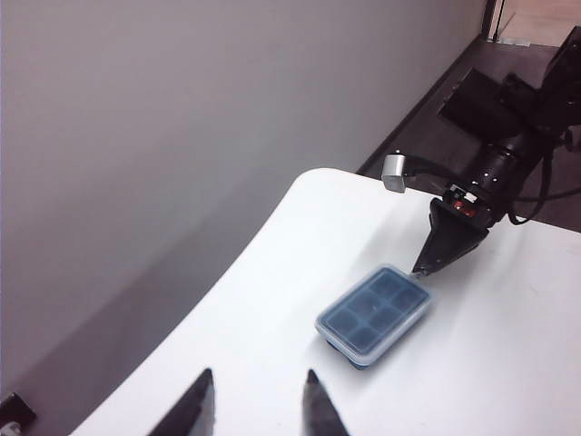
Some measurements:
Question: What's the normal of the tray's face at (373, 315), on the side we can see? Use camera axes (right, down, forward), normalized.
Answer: [-0.05, -0.75, -0.66]

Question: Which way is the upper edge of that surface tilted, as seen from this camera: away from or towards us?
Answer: away

